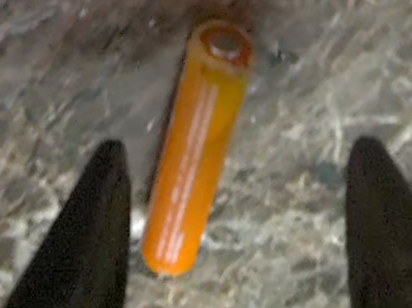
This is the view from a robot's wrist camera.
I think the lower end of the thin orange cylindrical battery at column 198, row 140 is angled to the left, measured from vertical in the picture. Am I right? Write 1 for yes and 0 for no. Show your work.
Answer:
Ends: lower column 162, row 275; upper column 228, row 22
Result: 1
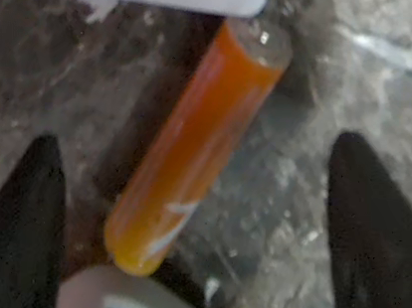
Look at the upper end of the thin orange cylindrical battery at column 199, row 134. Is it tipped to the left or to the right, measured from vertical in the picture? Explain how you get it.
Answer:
Ends: upper column 269, row 17; lower column 119, row 267
Result: right
